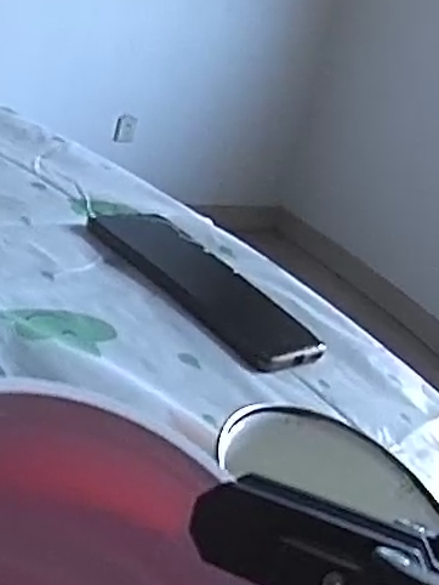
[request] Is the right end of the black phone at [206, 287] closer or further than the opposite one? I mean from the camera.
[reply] Closer.
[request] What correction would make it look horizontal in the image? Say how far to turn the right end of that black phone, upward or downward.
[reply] Turn it 38° up.
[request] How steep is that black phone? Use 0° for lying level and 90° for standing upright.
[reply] 1°.
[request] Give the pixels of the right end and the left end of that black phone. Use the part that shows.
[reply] [310, 373] and [97, 207]
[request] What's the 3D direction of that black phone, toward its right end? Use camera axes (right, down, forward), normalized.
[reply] [0.72, 0.52, -0.46]
